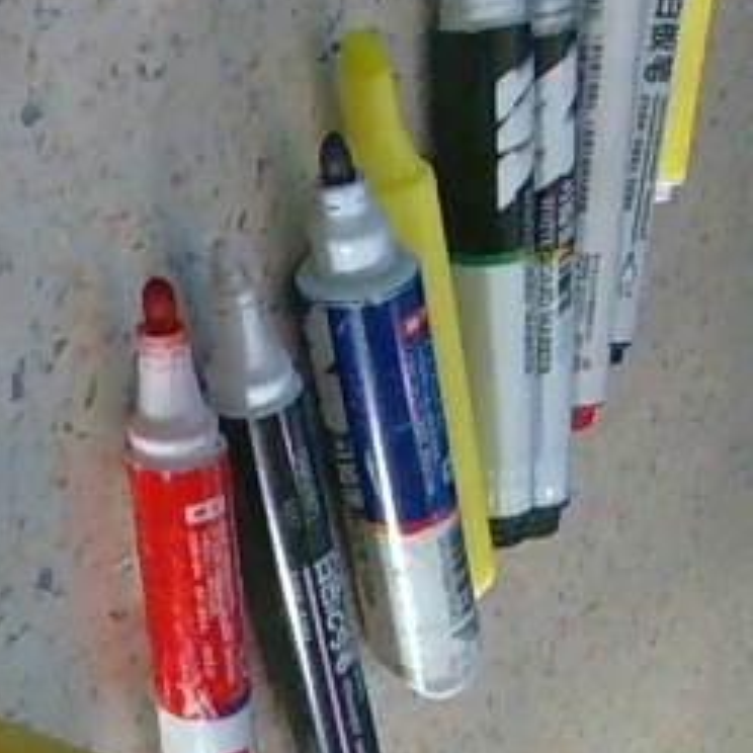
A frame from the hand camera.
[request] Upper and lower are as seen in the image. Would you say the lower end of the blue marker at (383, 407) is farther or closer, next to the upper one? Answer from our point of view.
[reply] Farther
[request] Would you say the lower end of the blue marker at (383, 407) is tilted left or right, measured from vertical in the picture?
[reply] Right
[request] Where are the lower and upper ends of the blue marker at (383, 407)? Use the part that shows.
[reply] (434, 697) and (333, 134)
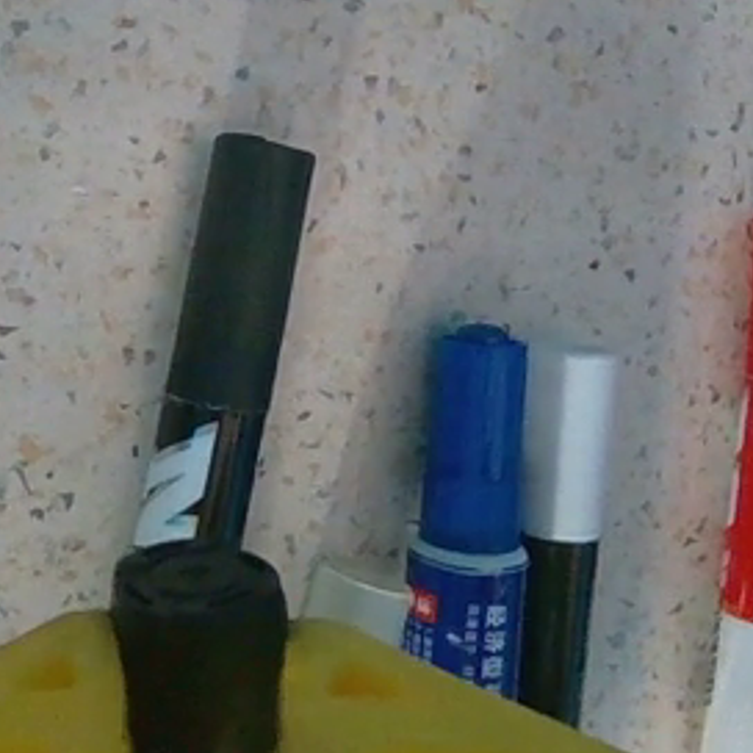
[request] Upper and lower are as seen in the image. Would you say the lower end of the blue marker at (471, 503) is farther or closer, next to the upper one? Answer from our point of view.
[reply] Farther
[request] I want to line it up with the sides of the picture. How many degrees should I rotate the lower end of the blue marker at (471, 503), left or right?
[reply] Turn it 4 deg right
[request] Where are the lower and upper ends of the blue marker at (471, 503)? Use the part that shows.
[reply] (459, 689) and (482, 325)
